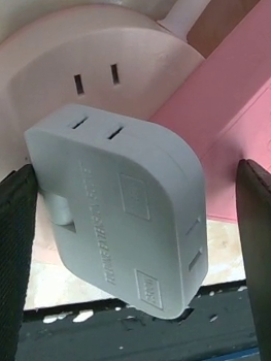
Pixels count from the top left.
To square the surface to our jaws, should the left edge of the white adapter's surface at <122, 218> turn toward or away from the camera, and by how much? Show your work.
Normal (right, down, forward): x=-0.52, y=0.49, z=-0.69
Line between the fingertips: x=1.00, y=0.00, z=-0.01
Result: Turn it toward the camera by 31 deg
